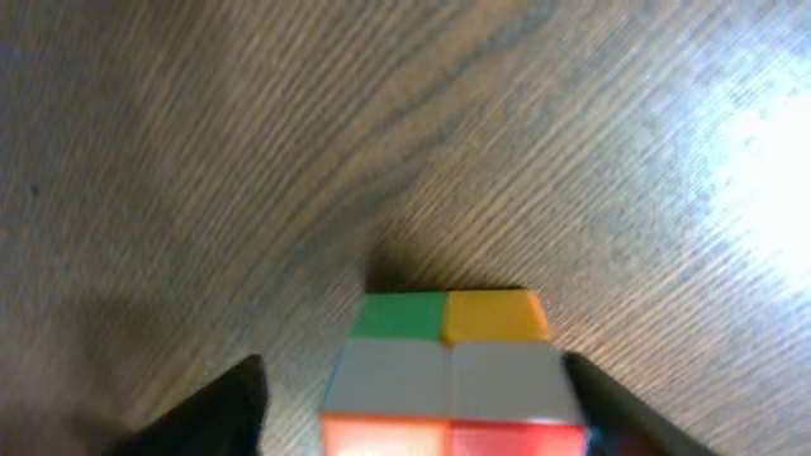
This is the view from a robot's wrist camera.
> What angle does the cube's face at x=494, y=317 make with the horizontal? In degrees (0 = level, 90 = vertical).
87 degrees
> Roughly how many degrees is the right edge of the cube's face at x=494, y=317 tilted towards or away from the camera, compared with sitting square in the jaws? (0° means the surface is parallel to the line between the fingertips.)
towards the camera by 4 degrees
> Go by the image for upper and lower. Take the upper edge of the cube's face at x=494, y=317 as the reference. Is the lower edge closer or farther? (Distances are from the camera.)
closer
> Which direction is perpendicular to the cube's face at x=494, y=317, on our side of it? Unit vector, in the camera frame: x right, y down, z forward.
[-0.07, -0.96, -0.27]
